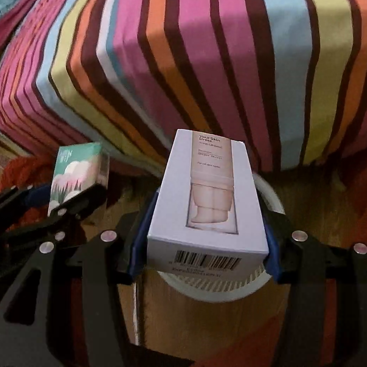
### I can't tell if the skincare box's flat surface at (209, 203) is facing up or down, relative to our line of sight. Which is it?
Up.

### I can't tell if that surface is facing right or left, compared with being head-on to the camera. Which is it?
Right.

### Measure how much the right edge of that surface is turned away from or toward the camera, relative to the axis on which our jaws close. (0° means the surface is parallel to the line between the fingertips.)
10° away from the camera.

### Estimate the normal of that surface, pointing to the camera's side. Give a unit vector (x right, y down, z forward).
[0.12, -0.71, -0.69]

